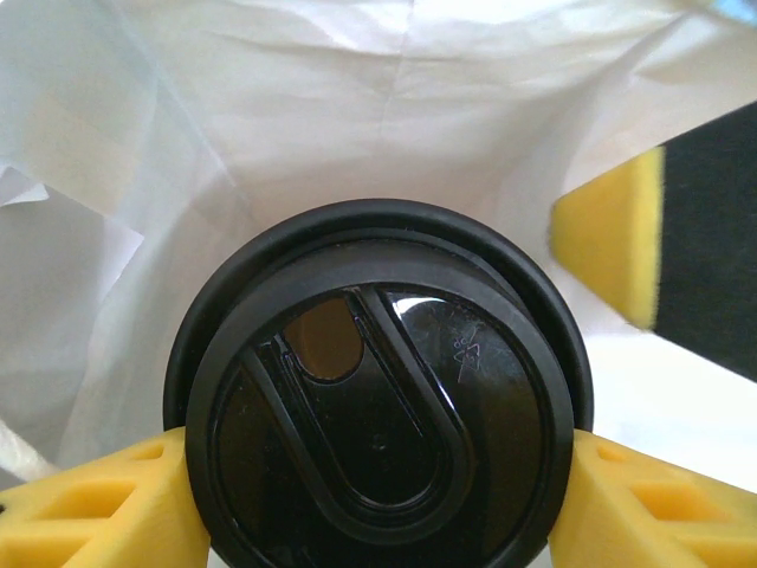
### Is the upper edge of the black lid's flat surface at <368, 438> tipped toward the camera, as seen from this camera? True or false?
True

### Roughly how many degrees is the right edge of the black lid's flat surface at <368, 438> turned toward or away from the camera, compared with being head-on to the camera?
0 degrees

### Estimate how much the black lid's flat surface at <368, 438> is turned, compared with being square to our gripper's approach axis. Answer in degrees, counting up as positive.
21

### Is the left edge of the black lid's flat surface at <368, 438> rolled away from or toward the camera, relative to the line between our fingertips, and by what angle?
Toward by 2 degrees

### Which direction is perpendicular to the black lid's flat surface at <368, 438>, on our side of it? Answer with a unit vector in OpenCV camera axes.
x=0.02, y=0.08, z=-1.00

